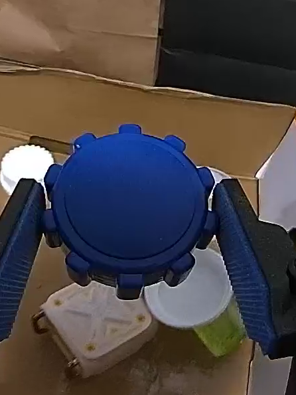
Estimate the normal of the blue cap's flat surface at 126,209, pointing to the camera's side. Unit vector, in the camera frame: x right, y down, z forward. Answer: (0.09, -0.35, -0.93)
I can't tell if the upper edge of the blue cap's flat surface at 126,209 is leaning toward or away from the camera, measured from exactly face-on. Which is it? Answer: away from the camera
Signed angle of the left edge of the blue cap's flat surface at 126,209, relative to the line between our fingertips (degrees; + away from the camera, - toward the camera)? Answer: -2
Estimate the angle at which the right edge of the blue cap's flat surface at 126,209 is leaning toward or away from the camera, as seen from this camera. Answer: away from the camera by 2°
